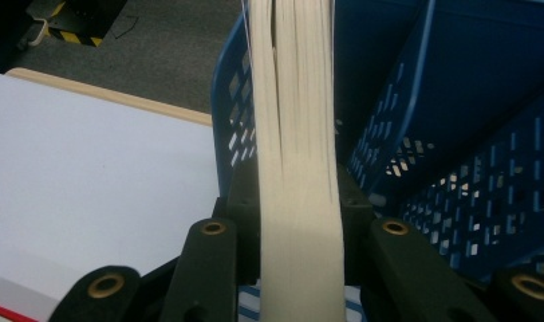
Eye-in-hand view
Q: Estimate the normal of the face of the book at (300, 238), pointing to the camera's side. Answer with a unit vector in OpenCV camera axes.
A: x=0.02, y=-0.24, z=-0.97
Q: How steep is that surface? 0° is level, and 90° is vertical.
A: 8°
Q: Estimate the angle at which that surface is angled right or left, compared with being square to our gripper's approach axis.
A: Left by 2°
